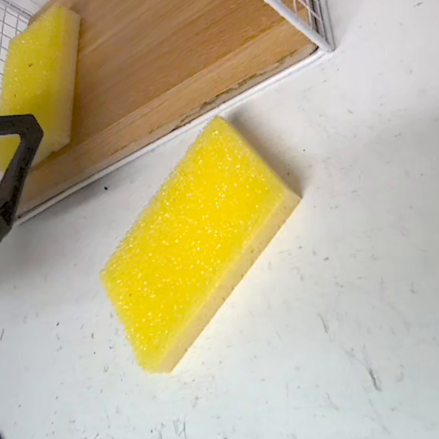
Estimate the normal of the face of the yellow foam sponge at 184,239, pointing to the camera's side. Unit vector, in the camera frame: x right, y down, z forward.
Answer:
(-0.65, -0.22, -0.73)
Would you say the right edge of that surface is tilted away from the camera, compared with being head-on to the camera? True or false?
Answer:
false
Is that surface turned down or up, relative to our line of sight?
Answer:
up
